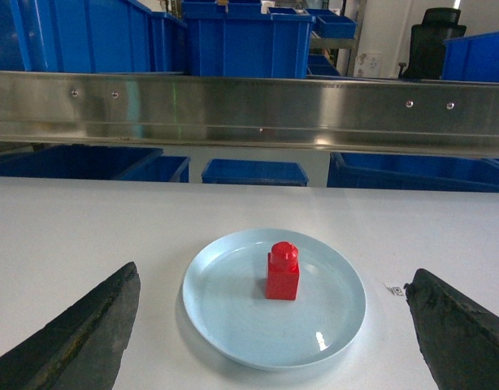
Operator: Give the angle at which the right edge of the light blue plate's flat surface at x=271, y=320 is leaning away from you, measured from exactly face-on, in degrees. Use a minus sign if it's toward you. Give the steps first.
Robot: Normal (right, down, forward): x=0.01, y=-0.86, z=-0.50
Result: 4
